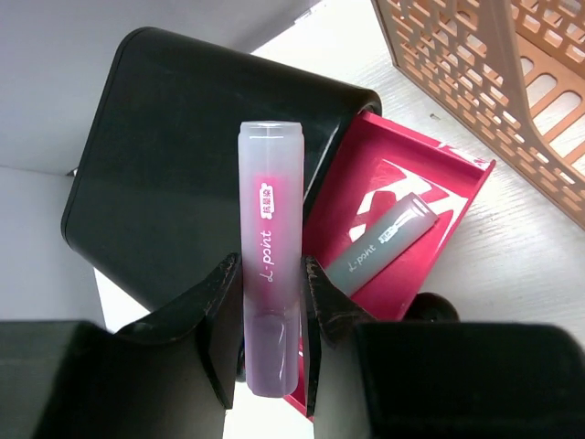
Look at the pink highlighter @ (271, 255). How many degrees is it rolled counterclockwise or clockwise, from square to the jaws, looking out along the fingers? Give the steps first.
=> Ends: upper (270, 121); lower (273, 397)
Axis, lower to upper (right, down, forward): x=0.00, y=-0.97, z=-0.23
Fingers: x=0.00, y=-0.77, z=0.64
Result: 0 degrees
